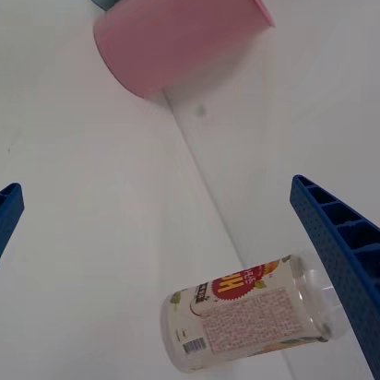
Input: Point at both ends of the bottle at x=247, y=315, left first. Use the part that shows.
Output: x=163, y=340 and x=334, y=288
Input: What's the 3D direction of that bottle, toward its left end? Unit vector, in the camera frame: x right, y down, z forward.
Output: (-0.83, 0.39, 0.39)
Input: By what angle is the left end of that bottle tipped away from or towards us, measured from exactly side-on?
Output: away by 23 degrees
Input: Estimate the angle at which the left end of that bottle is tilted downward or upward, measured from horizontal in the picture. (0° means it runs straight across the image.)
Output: down by 17 degrees
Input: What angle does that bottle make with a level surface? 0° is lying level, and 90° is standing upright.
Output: 88 degrees
